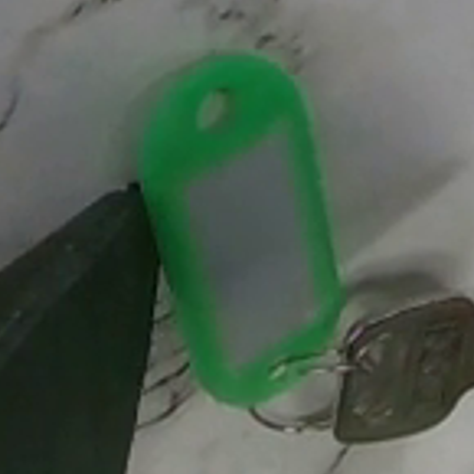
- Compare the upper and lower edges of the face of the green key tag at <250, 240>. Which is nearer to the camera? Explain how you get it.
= Normal (right, down, forward): x=0.37, y=0.49, z=-0.79
Result: The upper edge
